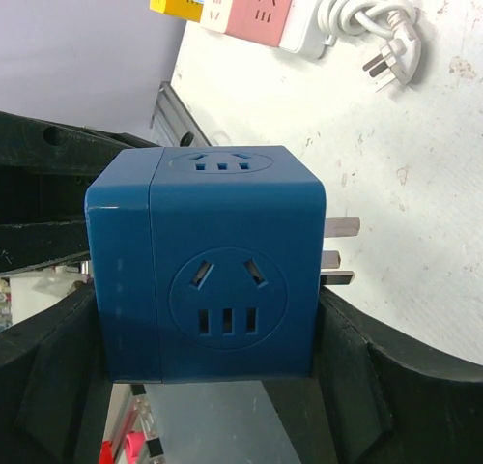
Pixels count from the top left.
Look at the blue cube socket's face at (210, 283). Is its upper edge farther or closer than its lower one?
Closer.
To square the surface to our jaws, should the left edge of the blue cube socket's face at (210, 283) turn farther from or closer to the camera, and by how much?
Turn it 2° farther from the camera.
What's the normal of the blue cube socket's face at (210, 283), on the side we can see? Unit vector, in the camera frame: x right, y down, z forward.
x=0.10, y=0.32, z=-0.94
